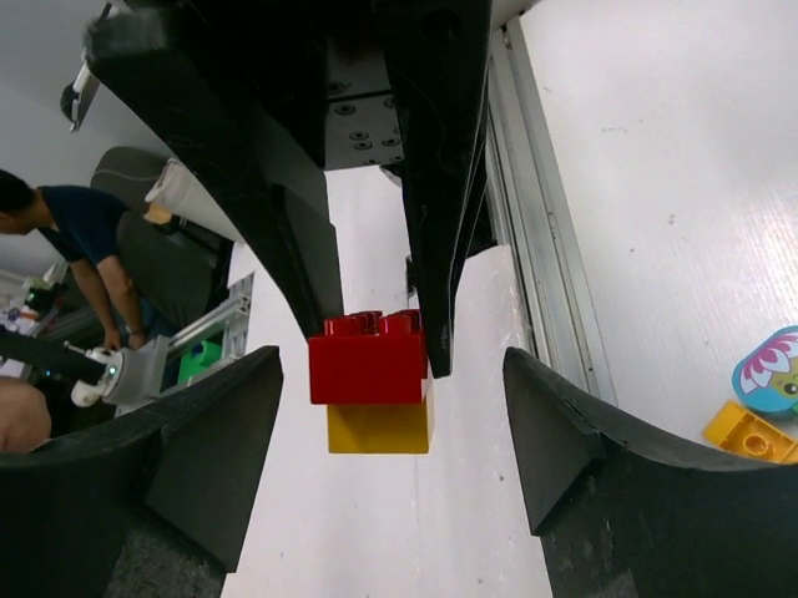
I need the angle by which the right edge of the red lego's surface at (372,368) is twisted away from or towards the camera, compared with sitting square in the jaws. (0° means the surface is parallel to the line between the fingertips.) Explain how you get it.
Normal (right, down, forward): x=-0.13, y=-0.03, z=-0.99
Line between the fingertips: x=1.00, y=0.00, z=-0.03
Result: Towards the camera by 6 degrees.
